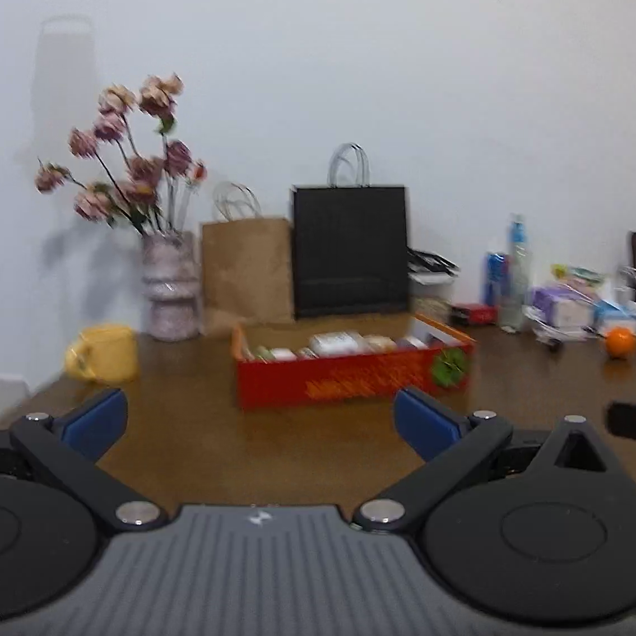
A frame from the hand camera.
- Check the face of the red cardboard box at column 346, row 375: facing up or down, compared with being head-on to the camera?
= down
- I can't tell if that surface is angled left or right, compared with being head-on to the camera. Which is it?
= right
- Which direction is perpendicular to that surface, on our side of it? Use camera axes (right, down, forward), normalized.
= (0.18, 0.25, -0.95)
